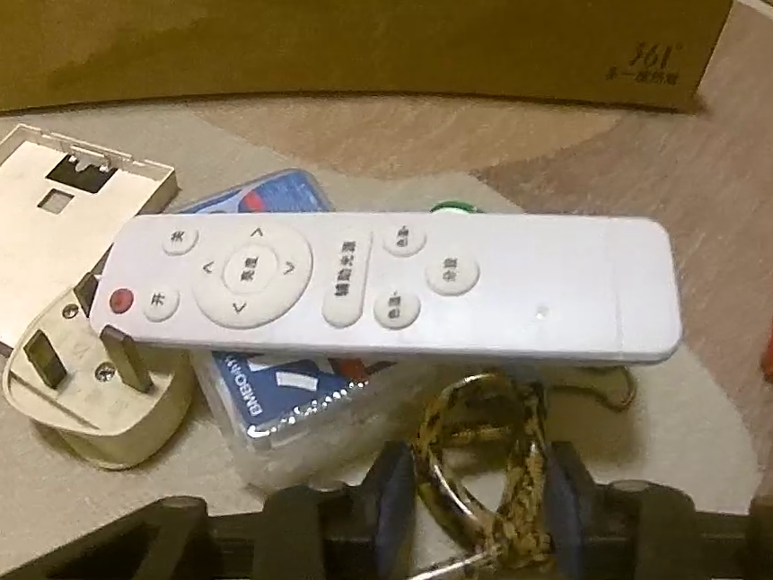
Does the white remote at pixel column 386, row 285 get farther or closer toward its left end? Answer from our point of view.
farther
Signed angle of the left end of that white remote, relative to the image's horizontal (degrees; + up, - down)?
1
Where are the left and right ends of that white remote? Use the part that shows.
column 91, row 280 and column 683, row 291
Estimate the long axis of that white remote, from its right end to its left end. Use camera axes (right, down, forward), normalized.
x=-0.99, y=-0.02, z=0.16
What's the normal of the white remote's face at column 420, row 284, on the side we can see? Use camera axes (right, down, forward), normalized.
x=-0.13, y=-0.49, z=-0.86
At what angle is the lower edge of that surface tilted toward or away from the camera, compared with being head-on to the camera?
30 degrees toward the camera
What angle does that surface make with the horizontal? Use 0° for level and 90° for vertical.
14 degrees
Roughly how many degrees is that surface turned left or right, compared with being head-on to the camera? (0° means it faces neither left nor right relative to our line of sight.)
6 degrees left
